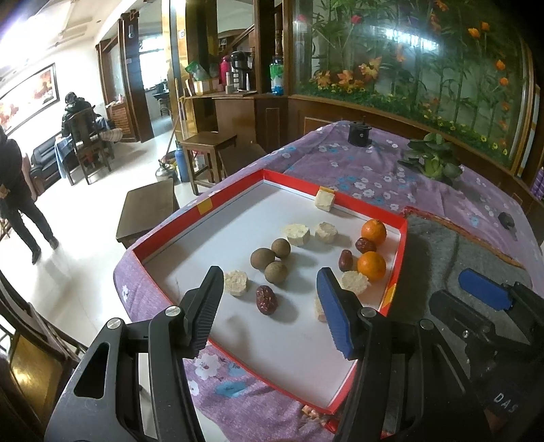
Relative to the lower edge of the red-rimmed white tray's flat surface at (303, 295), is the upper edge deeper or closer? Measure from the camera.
Deeper
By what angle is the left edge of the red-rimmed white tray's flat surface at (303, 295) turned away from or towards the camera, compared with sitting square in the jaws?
1° away
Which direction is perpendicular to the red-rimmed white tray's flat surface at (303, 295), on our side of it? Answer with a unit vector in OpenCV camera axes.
(0.00, -0.77, -0.64)
